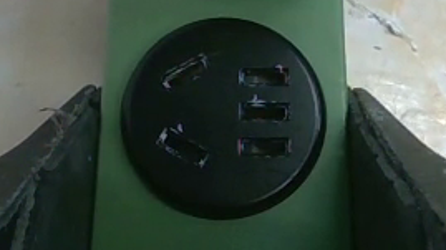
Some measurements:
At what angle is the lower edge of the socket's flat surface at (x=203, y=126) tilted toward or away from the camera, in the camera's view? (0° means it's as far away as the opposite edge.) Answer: toward by 15°
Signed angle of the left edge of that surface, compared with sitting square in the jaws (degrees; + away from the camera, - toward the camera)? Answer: 1
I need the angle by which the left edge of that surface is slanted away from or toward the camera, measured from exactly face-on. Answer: away by 2°
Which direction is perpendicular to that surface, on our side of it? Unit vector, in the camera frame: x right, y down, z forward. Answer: (-0.02, -0.27, -0.96)
